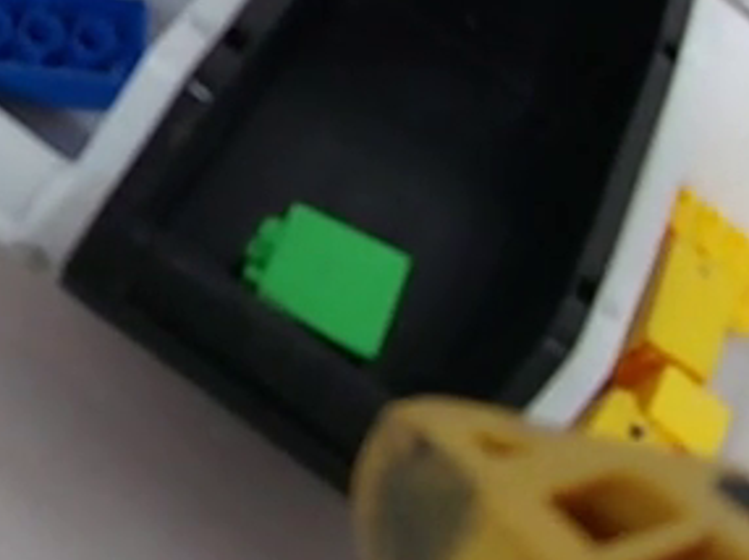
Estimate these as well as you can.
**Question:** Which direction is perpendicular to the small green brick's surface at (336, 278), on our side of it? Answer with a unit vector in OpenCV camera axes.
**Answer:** (0.36, -0.34, -0.87)

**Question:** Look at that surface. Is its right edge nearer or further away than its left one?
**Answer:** Further away

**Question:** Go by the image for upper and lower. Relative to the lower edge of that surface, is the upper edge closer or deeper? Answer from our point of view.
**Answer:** Deeper

